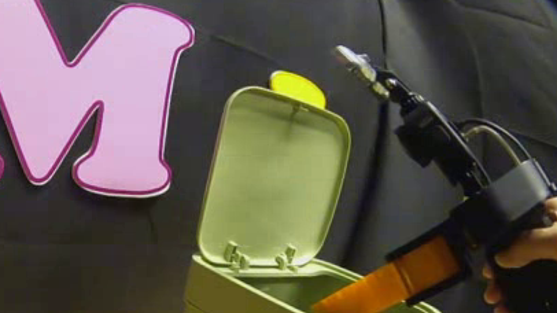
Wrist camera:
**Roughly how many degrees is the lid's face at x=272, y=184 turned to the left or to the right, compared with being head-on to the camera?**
43° right

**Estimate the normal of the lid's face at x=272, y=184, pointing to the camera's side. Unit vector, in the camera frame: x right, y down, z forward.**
x=0.69, y=0.12, z=-0.71

